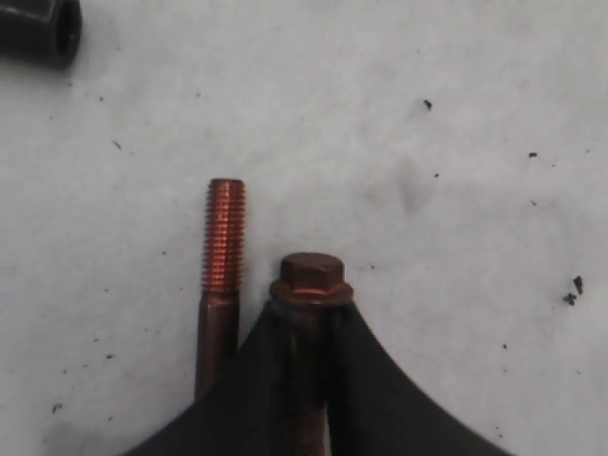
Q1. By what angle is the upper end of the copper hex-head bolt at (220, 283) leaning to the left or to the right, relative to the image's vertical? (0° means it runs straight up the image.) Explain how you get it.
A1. Ends: upper (229, 179); lower (211, 397)
Result: Right by 5 deg

